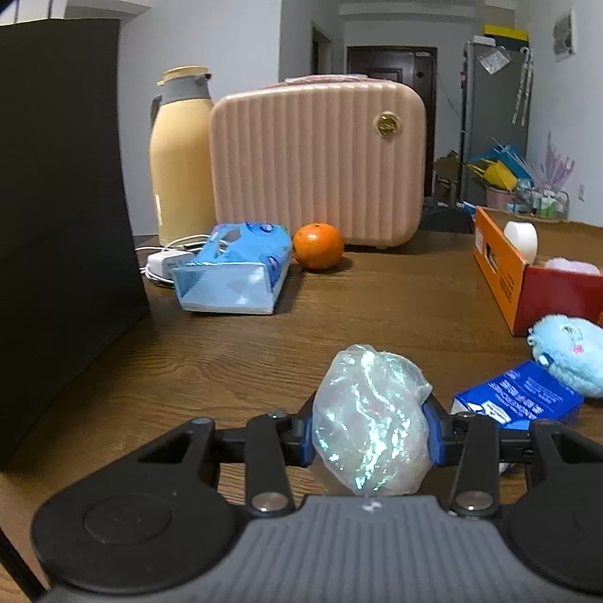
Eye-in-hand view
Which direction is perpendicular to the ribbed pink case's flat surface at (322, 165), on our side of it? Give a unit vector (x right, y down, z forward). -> x=-0.27, y=0.46, z=-0.85
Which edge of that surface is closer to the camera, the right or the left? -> right
